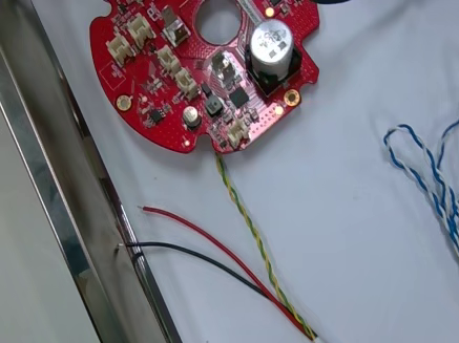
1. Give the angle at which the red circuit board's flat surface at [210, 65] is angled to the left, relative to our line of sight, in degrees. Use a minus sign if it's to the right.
8
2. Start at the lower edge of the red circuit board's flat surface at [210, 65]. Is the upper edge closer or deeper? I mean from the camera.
deeper
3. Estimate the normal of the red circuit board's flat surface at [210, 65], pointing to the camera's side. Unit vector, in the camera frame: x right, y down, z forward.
x=-0.09, y=-0.25, z=-0.96
